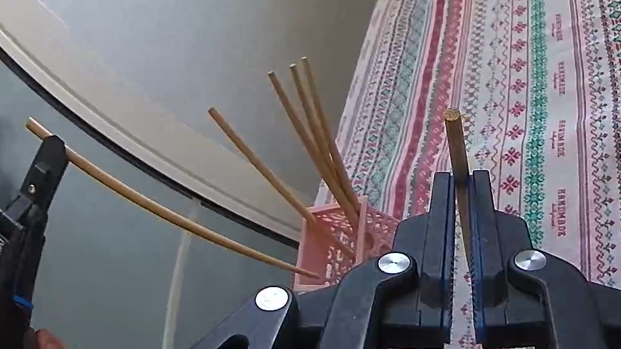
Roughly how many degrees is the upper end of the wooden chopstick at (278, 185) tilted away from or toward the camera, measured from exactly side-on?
6 degrees toward the camera
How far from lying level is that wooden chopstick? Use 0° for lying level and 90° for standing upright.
61 degrees
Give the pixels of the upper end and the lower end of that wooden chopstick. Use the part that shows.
(210, 108) and (352, 256)
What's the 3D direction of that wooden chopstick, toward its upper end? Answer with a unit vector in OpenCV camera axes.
(-0.69, -0.71, -0.14)
